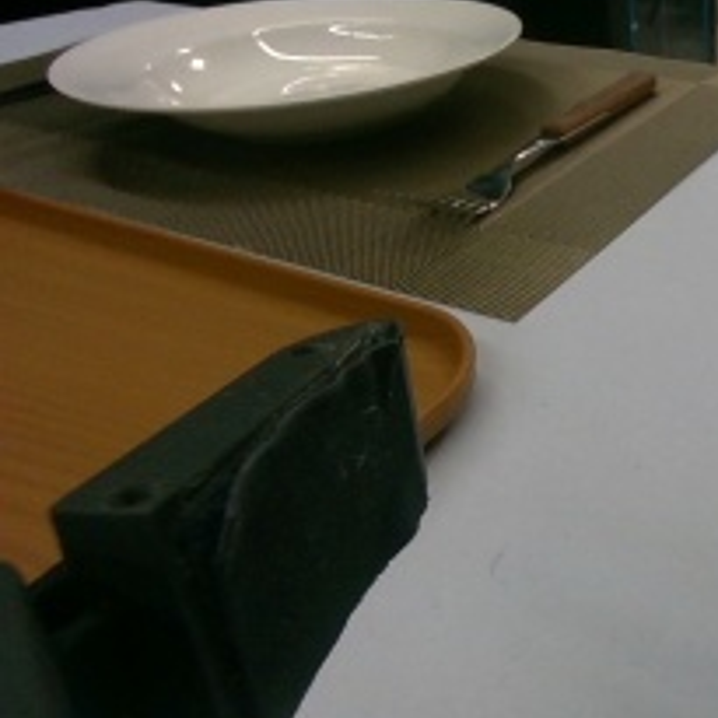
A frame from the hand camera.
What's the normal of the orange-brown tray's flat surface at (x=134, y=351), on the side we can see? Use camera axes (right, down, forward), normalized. [-0.27, -0.80, -0.54]
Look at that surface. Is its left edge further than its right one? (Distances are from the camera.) Yes.
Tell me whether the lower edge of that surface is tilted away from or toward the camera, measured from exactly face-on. Toward the camera.
